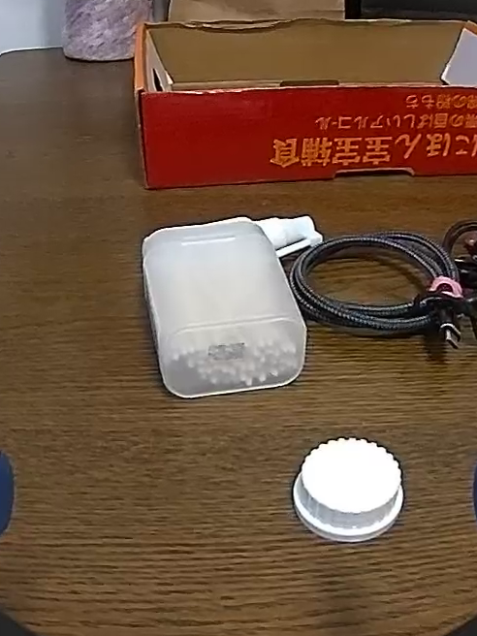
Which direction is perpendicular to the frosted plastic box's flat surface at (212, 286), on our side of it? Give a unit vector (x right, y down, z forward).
[0.07, -0.73, -0.67]
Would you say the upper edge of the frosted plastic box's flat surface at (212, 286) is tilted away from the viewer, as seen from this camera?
Yes
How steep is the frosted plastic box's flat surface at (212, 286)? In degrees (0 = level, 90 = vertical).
8°
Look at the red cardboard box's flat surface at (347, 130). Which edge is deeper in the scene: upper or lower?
Lower
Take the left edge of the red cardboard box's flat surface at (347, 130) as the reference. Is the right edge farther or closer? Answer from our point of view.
Farther
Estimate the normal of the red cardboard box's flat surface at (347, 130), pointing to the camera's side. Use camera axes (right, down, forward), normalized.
[0.12, 0.62, -0.78]
